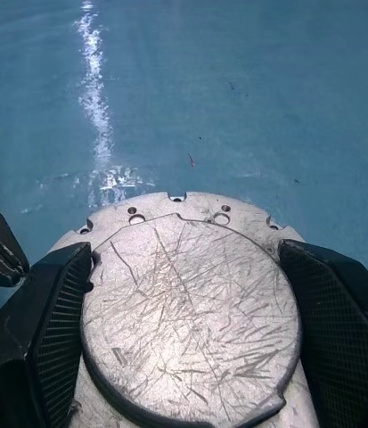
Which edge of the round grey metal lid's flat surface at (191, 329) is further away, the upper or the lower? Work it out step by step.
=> Normal (right, down, forward): (0.01, -0.71, -0.70)
Result: Upper
